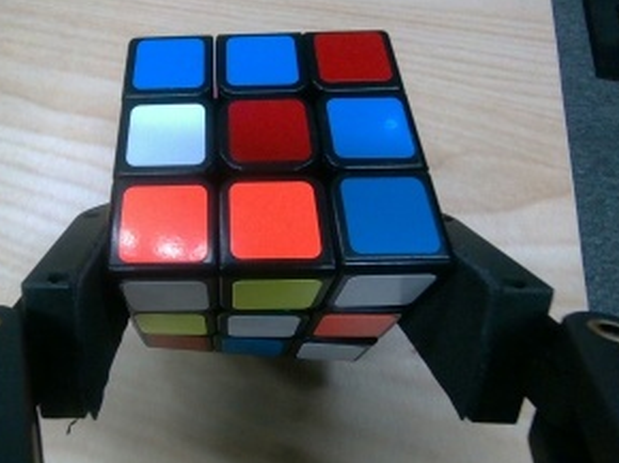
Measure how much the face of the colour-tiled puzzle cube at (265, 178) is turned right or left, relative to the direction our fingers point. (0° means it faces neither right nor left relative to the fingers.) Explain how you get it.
Normal (right, down, forward): [0.15, -0.39, -0.91]
Fingers: [-0.19, -0.34, 0.92]
Result: left by 3 deg
